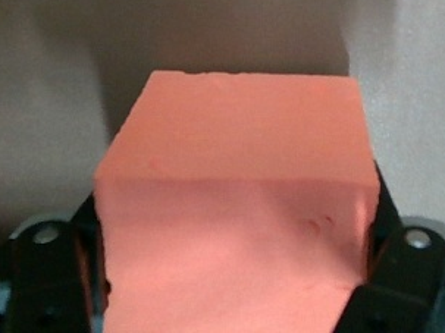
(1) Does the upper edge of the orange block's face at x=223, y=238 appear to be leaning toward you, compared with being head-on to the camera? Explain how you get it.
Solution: Normal (right, down, forward): x=-0.09, y=0.49, z=-0.87
Result: Yes.
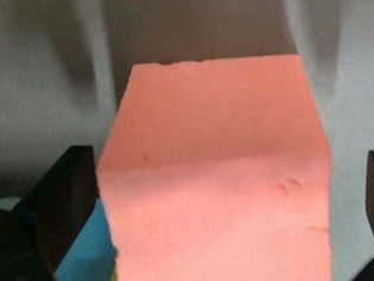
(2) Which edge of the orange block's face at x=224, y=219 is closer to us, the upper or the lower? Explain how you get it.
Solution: Normal (right, down, forward): x=-0.03, y=0.57, z=-0.82
Result: The upper edge.
